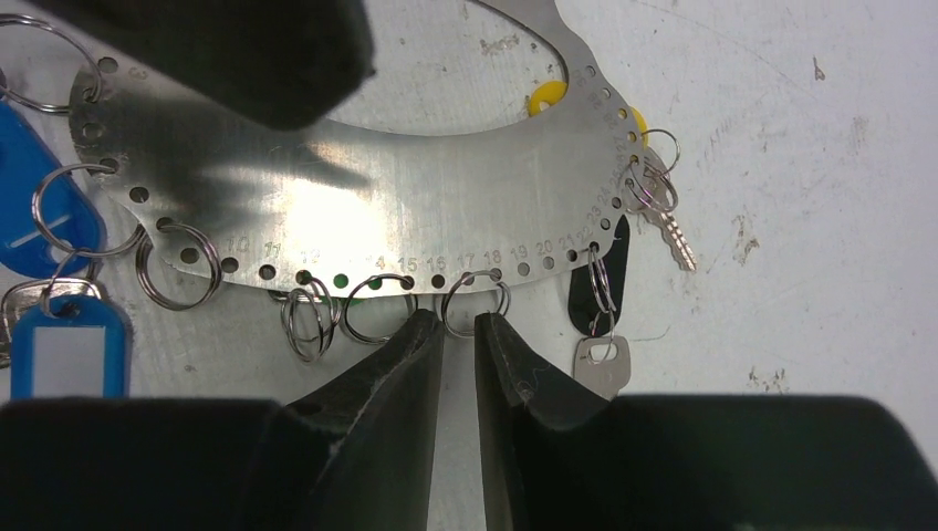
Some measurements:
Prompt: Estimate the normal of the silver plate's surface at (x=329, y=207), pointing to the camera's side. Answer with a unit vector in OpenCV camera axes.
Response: [0.36, -0.02, -0.93]

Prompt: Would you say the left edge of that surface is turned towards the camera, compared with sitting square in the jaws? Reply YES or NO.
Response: YES

